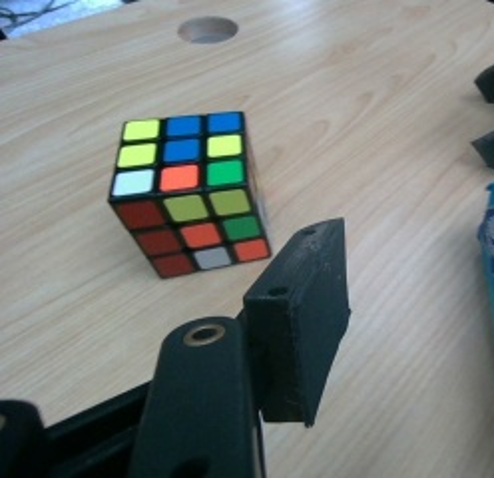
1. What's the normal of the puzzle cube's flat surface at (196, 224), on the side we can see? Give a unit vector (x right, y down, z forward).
(0.04, 0.75, -0.66)
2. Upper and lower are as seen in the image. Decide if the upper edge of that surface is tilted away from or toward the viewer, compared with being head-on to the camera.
Toward.
